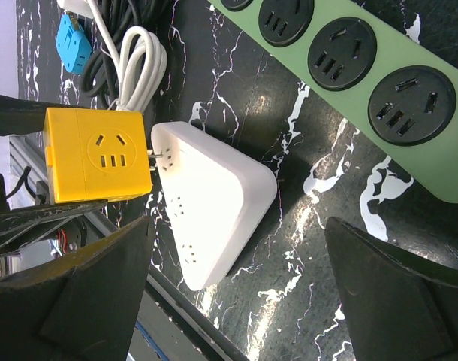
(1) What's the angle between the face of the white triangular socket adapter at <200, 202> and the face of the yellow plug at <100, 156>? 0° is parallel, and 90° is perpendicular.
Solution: 87°
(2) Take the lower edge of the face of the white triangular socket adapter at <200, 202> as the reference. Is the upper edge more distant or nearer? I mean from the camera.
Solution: Nearer
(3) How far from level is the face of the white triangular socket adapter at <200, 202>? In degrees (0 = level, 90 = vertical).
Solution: 10°
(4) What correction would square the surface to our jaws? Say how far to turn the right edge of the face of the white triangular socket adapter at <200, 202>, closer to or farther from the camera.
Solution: Turn it 48° farther from the camera
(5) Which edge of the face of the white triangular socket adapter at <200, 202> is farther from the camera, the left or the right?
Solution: The left edge
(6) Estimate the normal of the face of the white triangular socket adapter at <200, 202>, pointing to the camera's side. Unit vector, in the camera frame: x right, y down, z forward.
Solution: (-0.77, 0.17, -0.61)
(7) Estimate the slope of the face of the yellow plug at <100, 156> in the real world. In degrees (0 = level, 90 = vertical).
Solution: 77°
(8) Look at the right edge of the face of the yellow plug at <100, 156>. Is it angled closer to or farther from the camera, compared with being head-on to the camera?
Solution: Farther from the camera
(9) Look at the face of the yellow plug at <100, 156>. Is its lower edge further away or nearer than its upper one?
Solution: Nearer
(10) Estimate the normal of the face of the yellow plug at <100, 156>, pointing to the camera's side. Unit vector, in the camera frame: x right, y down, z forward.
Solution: (0.55, -0.14, -0.82)
